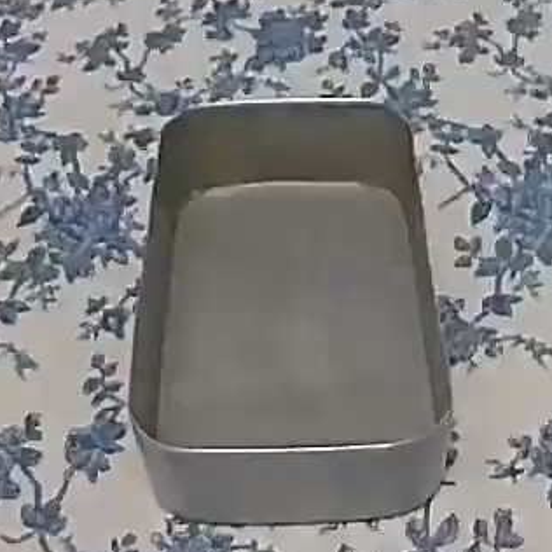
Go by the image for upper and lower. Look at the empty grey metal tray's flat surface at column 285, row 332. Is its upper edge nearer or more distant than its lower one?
More distant
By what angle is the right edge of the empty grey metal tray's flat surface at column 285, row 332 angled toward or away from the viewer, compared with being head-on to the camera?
3 deg toward
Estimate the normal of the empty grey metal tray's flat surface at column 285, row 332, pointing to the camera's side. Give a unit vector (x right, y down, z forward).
(-0.05, -0.67, -0.74)
